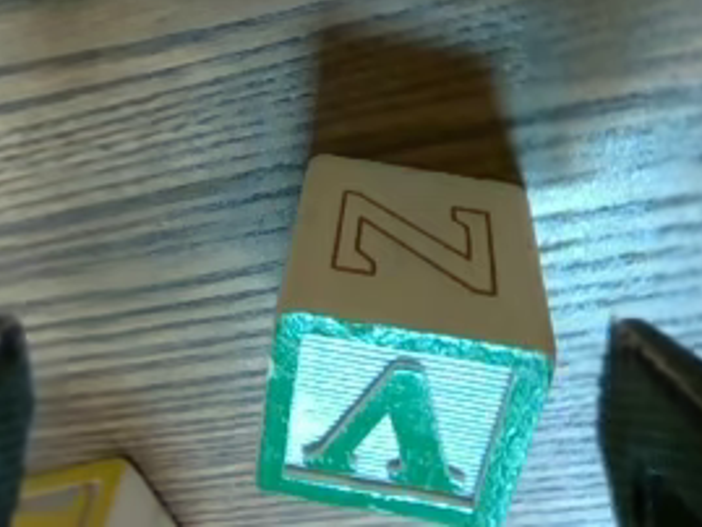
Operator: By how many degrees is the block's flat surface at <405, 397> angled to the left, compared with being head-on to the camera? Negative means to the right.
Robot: 4
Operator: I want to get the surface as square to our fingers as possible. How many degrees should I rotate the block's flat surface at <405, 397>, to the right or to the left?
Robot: turn it 8 degrees to the right
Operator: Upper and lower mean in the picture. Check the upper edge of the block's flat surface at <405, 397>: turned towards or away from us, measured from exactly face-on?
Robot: towards us
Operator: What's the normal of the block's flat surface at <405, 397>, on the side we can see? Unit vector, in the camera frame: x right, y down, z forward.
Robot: x=-0.10, y=0.59, z=-0.80
